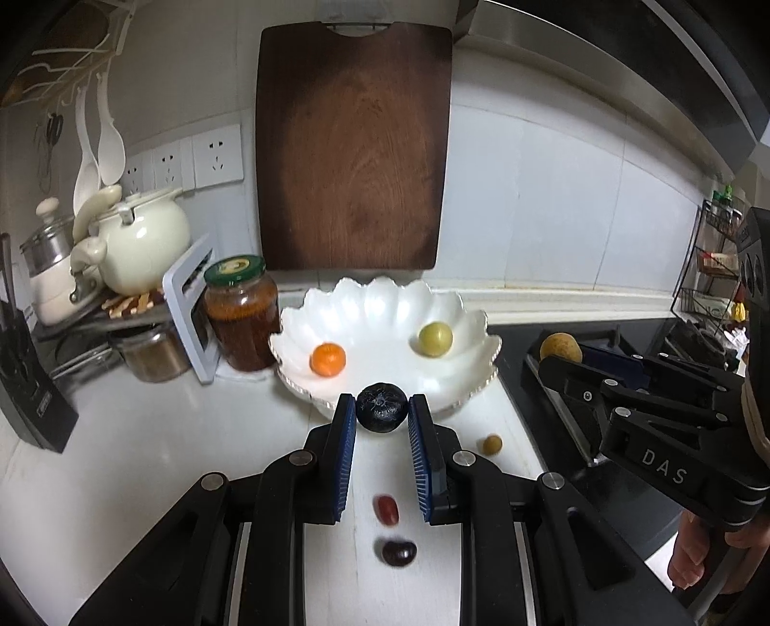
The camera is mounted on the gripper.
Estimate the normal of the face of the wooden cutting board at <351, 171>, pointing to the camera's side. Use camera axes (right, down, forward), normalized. x=0.09, y=0.51, z=-0.86
